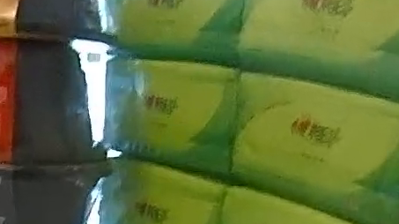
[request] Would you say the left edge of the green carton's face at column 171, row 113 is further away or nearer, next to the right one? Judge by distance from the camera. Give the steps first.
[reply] Normal (right, down, forward): [-0.66, -0.07, -0.75]
Result: Further away
